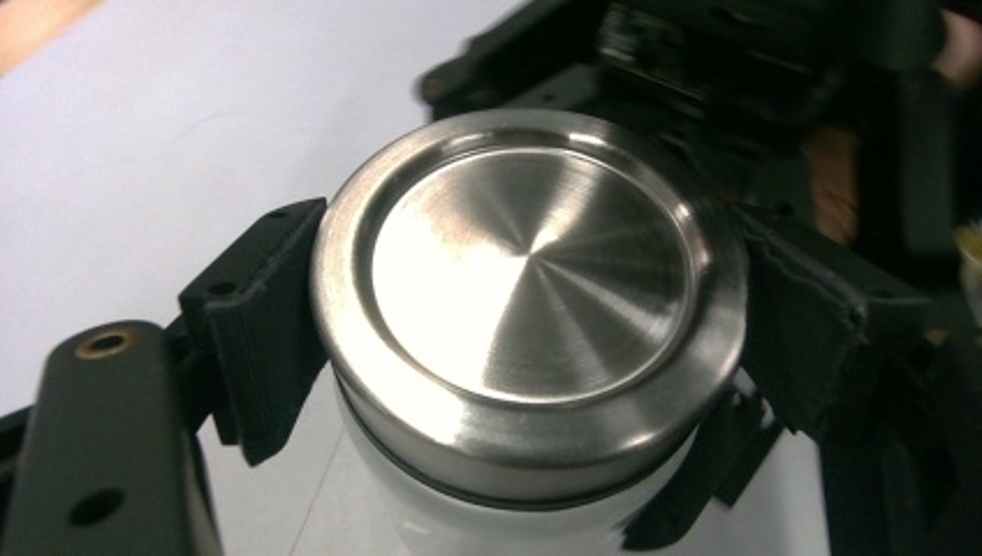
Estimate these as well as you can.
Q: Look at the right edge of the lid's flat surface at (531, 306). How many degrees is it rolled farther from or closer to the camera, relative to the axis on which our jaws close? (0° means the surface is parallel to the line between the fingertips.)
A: closer to the camera by 1 degree
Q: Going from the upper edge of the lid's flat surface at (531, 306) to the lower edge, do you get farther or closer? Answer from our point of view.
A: closer
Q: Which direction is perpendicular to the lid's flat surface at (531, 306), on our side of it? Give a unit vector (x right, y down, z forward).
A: x=-0.01, y=-0.52, z=-0.85
